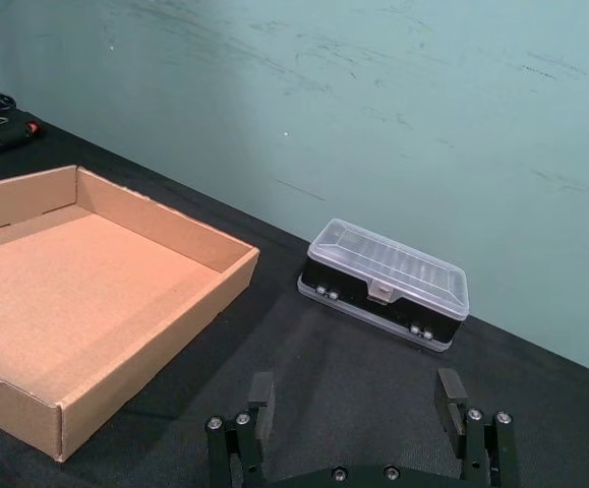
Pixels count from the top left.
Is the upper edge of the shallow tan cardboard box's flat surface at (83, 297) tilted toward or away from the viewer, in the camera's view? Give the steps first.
Normal (right, down, forward): (0.28, -0.84, -0.46)
Result: away

